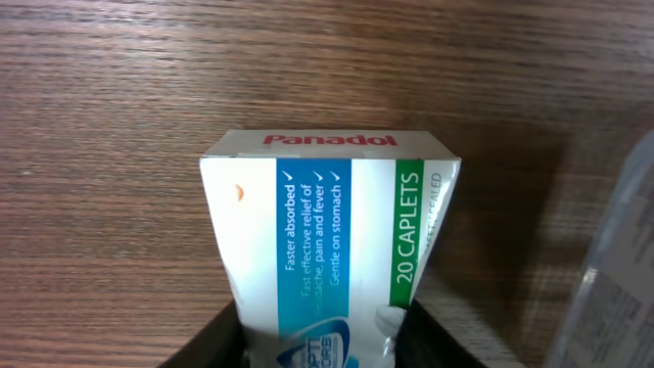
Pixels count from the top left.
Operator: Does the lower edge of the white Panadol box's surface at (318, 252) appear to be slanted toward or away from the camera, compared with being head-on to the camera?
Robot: away
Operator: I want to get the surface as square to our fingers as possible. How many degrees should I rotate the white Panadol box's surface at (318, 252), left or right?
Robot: turn it 1° left
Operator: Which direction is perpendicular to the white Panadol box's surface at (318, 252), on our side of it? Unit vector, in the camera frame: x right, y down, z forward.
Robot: (0.01, 0.27, -0.96)
